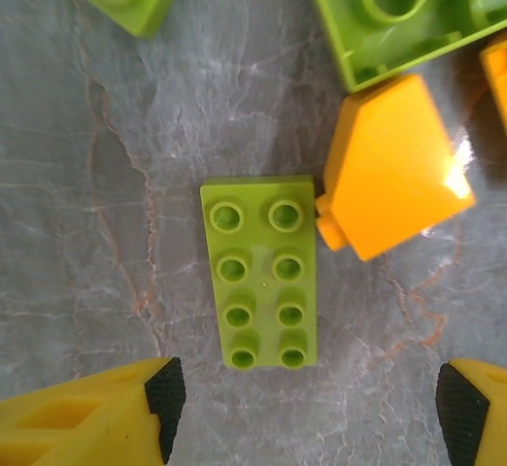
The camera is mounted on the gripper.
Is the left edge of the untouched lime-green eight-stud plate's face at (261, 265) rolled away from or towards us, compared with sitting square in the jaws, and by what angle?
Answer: 1° towards us
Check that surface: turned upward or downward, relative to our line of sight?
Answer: downward
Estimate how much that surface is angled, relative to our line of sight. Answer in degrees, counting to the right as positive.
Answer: -7
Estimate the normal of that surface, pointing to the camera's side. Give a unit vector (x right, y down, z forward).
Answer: x=-0.13, y=0.38, z=-0.92
